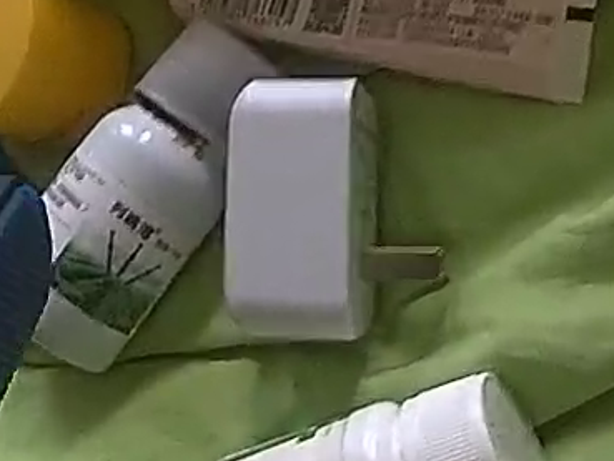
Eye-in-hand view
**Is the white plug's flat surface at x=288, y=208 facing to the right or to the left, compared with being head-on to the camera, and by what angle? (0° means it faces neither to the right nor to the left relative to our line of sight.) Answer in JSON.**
{"direction": "left", "degrees": 24}

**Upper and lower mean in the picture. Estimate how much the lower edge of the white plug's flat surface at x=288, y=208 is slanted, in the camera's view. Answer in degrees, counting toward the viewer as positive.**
4

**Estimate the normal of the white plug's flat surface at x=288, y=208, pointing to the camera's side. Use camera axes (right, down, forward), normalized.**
(-0.40, -0.05, -0.92)

